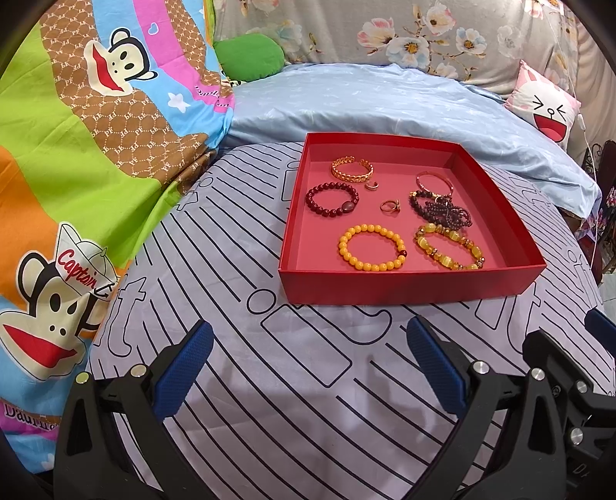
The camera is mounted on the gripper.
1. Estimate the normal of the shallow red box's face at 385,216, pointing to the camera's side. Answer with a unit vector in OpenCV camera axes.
(-0.07, -0.64, -0.76)
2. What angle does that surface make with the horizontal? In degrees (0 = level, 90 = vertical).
0 deg
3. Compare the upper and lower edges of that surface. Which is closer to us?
lower
